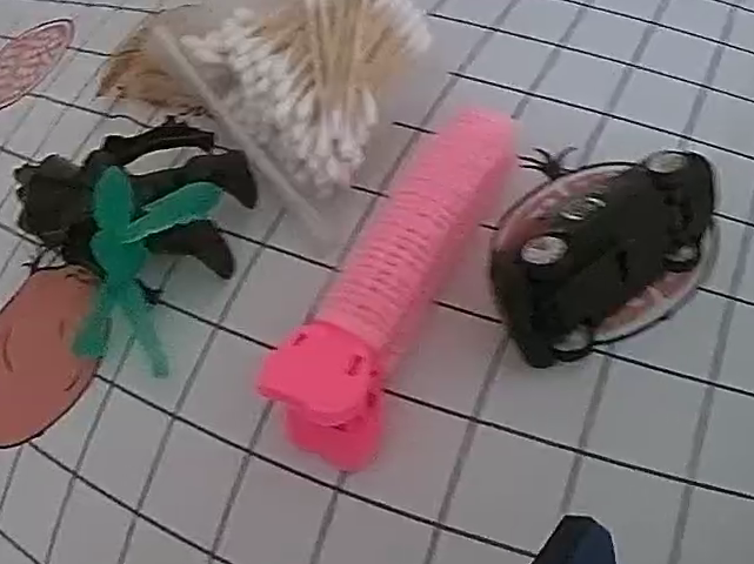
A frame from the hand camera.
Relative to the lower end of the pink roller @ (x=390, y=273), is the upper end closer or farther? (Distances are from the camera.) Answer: farther
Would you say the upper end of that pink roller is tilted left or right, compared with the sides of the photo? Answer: right
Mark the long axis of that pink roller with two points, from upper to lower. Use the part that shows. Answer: (x=500, y=111) and (x=299, y=446)
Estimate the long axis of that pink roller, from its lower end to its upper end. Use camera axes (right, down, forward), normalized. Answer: (0.49, -0.75, 0.45)
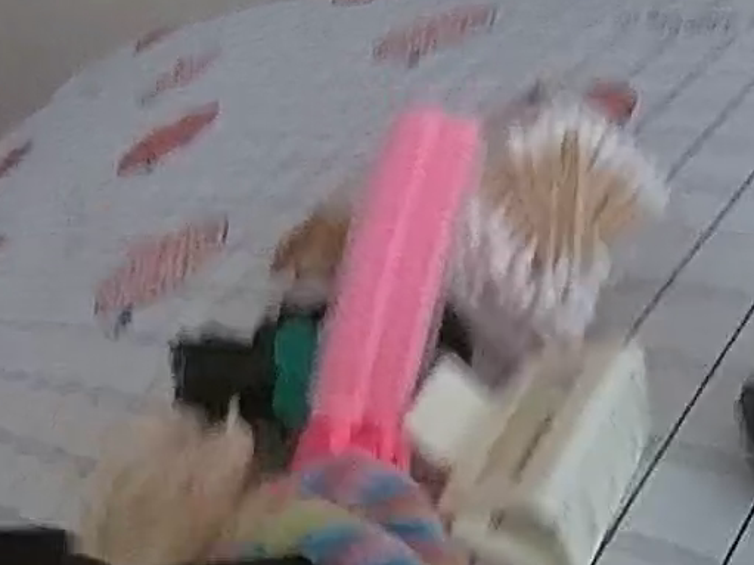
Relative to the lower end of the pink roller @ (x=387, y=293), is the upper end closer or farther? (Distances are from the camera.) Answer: farther
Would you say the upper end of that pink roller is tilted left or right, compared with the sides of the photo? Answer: right
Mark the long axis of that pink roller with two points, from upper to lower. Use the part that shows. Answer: (x=443, y=112) and (x=344, y=479)
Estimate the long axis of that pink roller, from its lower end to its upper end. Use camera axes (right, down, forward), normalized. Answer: (0.23, -0.94, 0.25)
